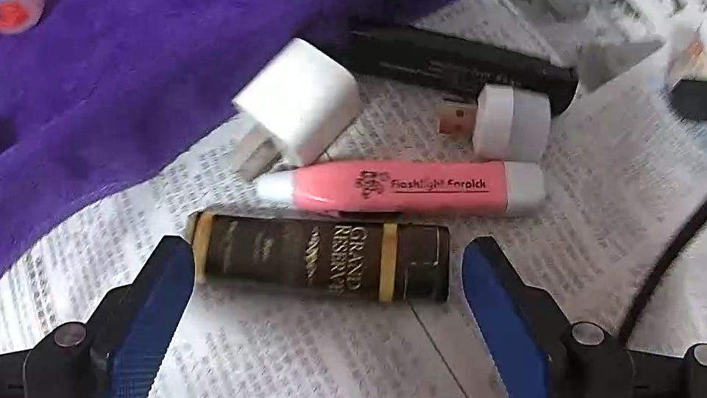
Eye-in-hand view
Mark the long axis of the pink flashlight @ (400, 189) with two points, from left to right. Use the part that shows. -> (254, 187) and (545, 186)
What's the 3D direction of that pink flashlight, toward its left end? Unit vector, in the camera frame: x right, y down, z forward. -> x=-1.00, y=-0.01, z=0.04
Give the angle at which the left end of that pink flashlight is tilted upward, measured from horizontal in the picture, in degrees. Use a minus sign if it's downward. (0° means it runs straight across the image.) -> 0
